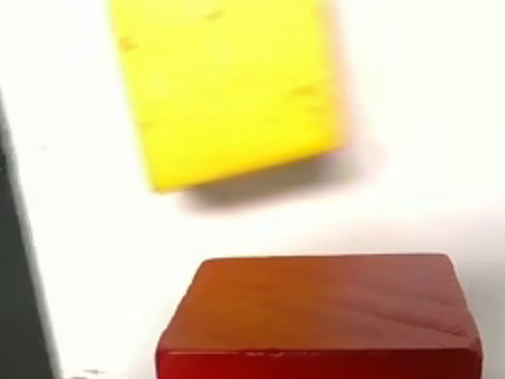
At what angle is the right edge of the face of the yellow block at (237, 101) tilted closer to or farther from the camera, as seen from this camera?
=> 3 degrees closer
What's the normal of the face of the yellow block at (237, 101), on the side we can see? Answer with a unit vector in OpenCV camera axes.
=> (-0.03, 0.10, -0.99)
